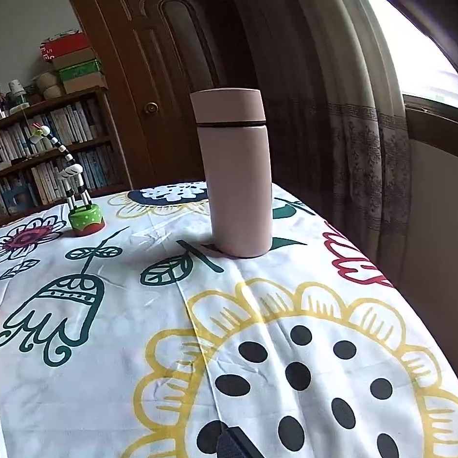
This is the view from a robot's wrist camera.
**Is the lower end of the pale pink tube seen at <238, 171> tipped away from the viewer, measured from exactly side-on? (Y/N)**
Y

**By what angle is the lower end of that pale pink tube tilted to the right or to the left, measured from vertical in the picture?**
7° right

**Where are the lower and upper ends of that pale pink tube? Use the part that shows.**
<244, 257> and <223, 88>

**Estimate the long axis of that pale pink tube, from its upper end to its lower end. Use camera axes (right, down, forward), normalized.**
[0.04, 0.91, 0.42]

